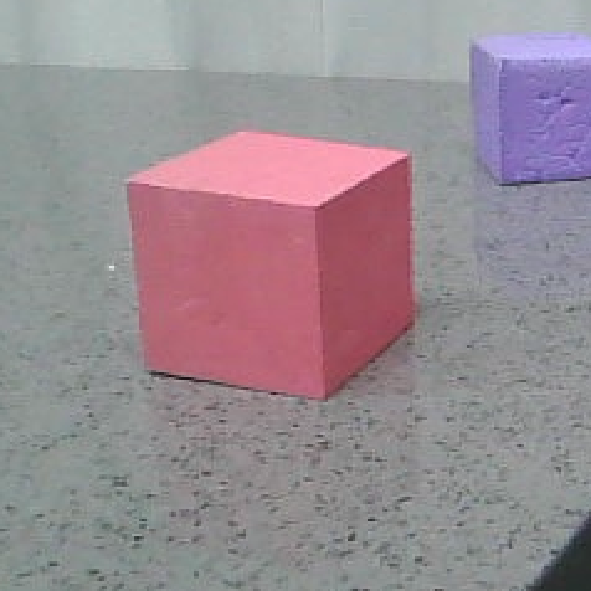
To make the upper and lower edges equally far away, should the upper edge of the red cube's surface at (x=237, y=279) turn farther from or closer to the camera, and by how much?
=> Turn it farther from the camera by 24 degrees.
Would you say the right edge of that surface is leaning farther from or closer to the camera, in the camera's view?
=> Closer to the camera.
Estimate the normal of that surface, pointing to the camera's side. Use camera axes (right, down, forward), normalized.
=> [-0.51, 0.35, -0.79]
